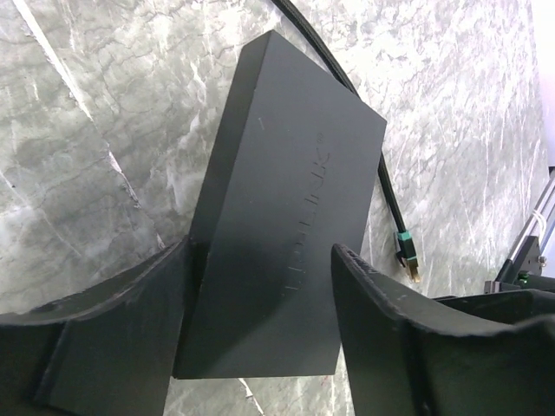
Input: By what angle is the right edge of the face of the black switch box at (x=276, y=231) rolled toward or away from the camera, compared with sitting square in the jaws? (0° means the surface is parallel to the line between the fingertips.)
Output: 36° away from the camera
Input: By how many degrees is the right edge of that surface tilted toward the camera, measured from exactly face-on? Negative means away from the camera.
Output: -36
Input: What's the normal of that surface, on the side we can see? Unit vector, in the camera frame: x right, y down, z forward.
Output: x=0.59, y=0.07, z=-0.81
